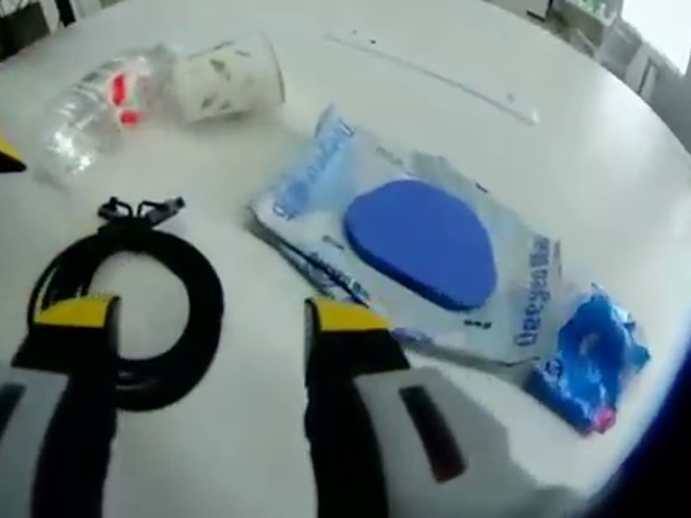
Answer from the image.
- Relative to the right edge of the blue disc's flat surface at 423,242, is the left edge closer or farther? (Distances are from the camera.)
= Closer
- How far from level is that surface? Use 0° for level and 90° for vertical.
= 3 degrees
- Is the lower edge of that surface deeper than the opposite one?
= No
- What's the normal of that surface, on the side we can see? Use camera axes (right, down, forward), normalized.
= (0.20, -0.43, -0.88)
